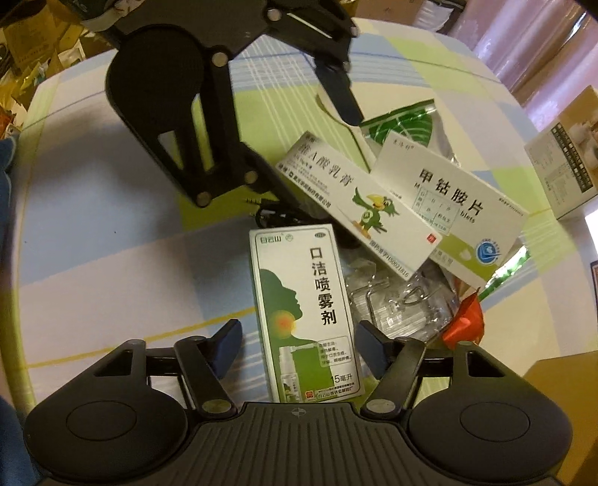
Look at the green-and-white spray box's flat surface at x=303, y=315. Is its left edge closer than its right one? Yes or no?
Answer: Yes
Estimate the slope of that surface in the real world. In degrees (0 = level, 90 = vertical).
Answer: 2°
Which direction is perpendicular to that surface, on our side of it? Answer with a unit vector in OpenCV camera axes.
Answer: (0.14, -0.36, -0.92)
